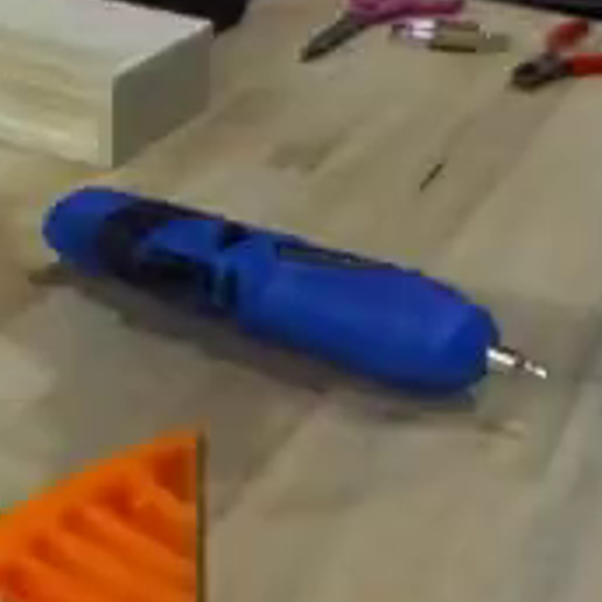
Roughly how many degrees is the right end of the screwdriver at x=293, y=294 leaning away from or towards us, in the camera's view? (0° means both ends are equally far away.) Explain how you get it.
Ends: right x=543, y=377; left x=48, y=213
Axis, left to right (right, down, forward): [0.87, 0.29, -0.39]
Result: 25° towards.
